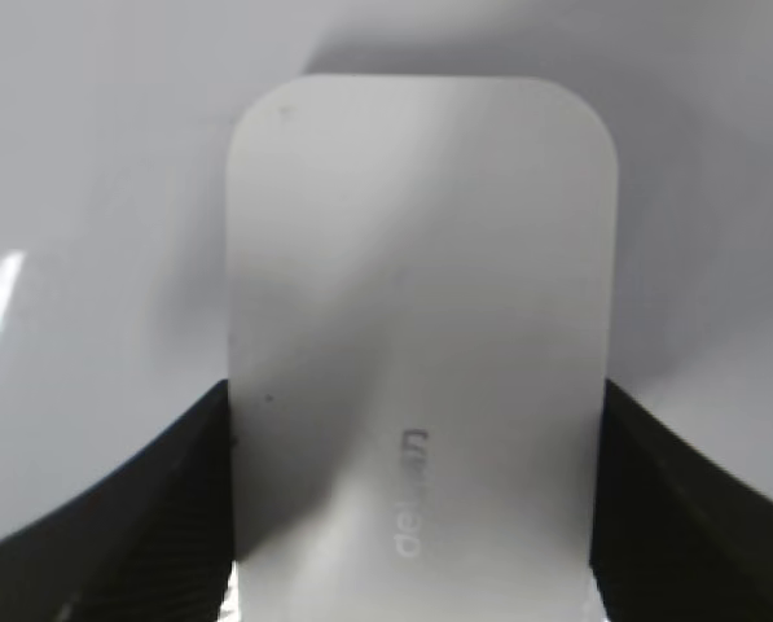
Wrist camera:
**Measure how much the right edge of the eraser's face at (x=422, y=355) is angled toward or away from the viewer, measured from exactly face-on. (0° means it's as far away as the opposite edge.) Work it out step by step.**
Normal (right, down, forward): (-0.07, 0.16, -0.99)
Result: 1 degree toward

